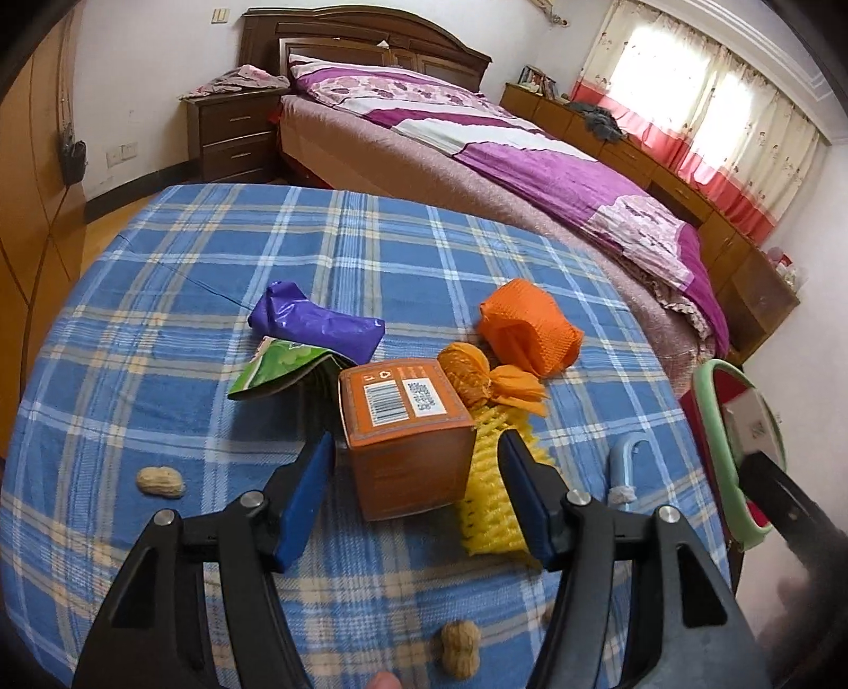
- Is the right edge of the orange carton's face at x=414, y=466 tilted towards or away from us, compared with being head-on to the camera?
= Away.
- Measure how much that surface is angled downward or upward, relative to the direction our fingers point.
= 12 deg down.
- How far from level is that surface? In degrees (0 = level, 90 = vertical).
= 65 deg.
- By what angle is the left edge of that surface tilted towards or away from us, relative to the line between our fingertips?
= 14 deg towards.
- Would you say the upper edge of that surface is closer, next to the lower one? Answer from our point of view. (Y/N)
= Y
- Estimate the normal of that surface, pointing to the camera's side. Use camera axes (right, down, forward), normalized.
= (0.26, 0.43, -0.86)
